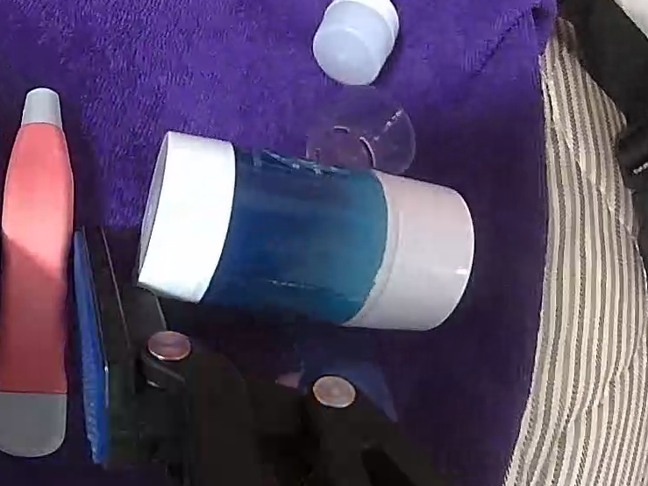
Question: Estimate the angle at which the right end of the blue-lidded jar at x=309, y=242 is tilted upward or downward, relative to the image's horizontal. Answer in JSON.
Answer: {"direction": "down", "degrees": 10}

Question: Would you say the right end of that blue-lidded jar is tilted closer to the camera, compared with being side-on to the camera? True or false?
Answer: False.

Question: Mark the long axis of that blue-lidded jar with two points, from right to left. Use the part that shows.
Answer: x=471, y=268 and x=144, y=209

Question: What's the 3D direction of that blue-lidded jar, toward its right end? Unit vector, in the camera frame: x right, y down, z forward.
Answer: x=0.90, y=0.18, z=0.40

